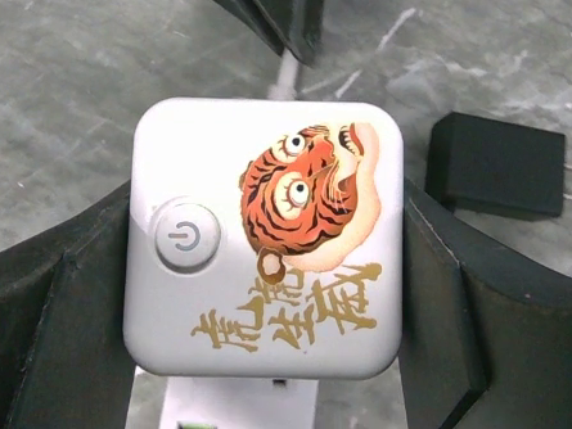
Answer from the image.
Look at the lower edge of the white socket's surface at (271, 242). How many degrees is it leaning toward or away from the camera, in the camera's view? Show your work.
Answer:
Normal (right, down, forward): (-0.01, 0.06, -1.00)
Result: 6 deg away
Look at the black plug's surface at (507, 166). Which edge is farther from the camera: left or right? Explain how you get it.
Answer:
Normal (right, down, forward): (0.11, -0.07, -0.99)
Result: right
